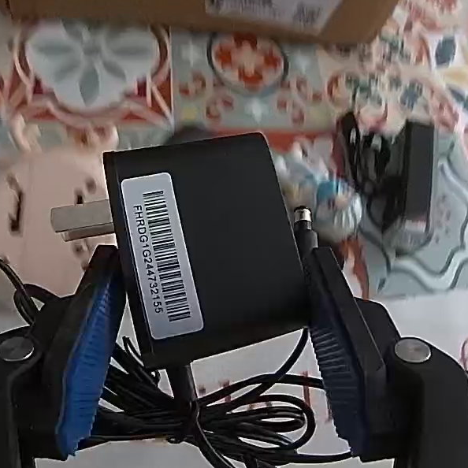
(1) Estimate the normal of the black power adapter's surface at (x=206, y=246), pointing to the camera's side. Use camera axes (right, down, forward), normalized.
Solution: (0.20, -0.21, -0.96)
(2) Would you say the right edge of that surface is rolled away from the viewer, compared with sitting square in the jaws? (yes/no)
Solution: Yes.
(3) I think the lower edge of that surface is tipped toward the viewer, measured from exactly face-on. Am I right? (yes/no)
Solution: Yes.
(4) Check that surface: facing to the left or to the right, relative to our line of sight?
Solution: Right.
